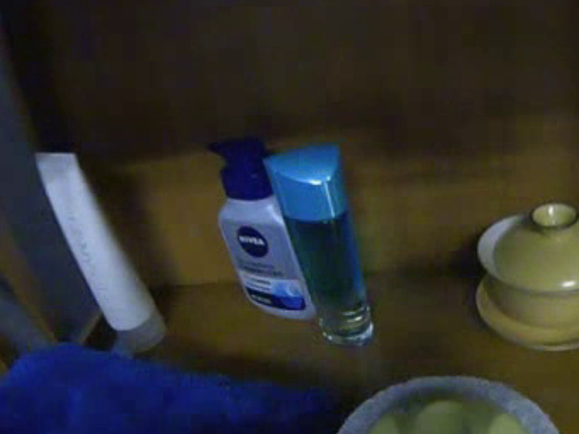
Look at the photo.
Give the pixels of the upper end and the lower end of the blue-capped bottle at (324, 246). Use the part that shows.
(300, 147) and (351, 346)
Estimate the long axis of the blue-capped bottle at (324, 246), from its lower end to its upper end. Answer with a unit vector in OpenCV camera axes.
[-0.21, -0.83, -0.52]
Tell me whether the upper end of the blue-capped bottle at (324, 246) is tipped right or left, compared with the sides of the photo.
Left
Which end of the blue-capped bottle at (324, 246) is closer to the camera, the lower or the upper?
The upper end
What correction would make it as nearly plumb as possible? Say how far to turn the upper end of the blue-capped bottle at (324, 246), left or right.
Turn it 2 degrees left
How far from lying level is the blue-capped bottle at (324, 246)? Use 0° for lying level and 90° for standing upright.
86 degrees
